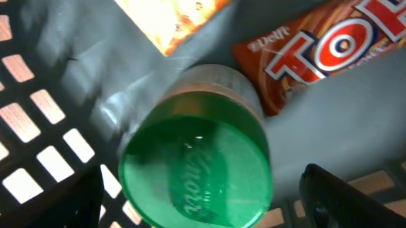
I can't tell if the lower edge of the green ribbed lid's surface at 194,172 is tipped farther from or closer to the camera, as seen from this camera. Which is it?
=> farther
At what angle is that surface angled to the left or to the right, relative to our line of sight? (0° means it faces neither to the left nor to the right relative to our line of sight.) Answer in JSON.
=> {"direction": "left", "degrees": 11}
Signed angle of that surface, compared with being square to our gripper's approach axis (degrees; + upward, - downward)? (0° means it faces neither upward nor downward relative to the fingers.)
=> 9
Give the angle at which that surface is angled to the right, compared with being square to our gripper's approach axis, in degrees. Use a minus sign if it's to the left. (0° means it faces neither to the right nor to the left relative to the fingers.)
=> -8
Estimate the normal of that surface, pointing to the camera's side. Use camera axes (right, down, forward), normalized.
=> [-0.12, 0.37, -0.92]
